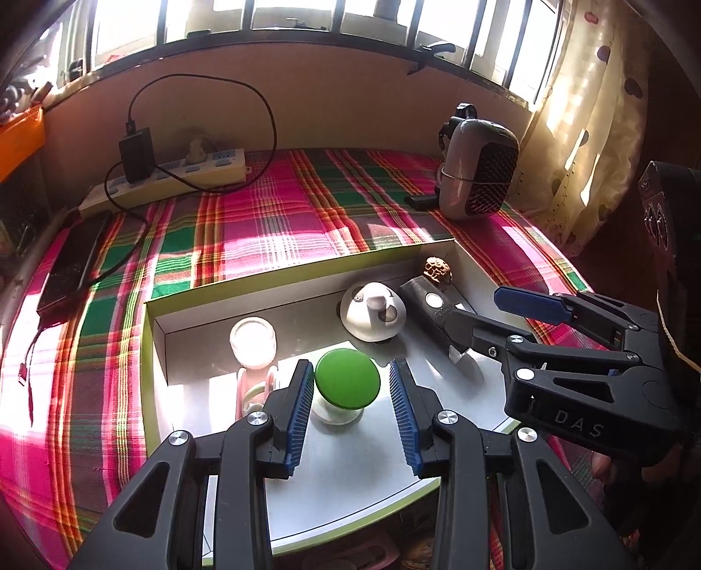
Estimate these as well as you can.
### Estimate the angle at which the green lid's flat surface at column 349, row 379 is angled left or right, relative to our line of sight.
7° right

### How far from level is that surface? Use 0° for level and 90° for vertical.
7°

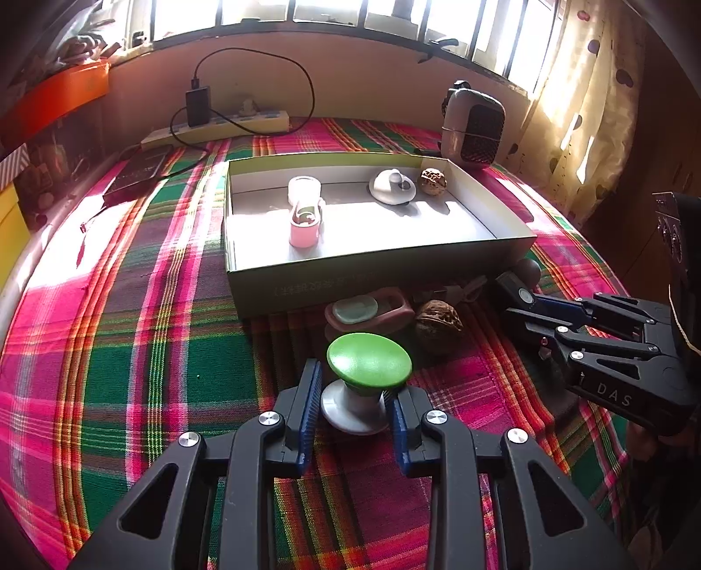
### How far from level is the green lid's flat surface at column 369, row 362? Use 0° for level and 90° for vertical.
17°

